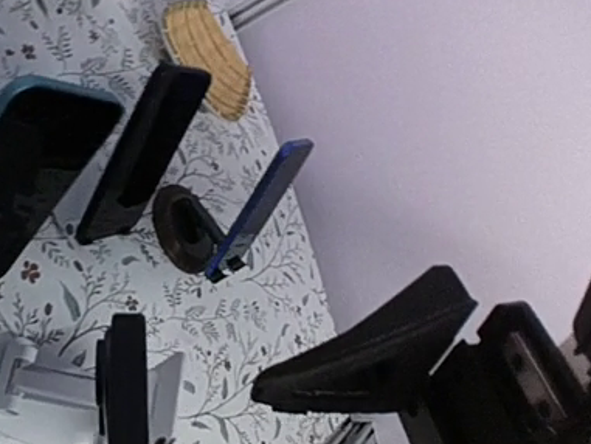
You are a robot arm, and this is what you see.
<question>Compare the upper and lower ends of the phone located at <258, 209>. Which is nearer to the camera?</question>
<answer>the upper end</answer>
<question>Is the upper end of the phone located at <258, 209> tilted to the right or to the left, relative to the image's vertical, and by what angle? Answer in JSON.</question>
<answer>{"direction": "right", "degrees": 32}</answer>
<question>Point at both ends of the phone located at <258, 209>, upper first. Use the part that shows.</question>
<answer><303, 136> and <212, 281></answer>
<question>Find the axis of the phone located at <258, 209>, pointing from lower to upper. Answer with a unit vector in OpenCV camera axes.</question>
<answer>x=0.52, y=-0.77, z=-0.38</answer>
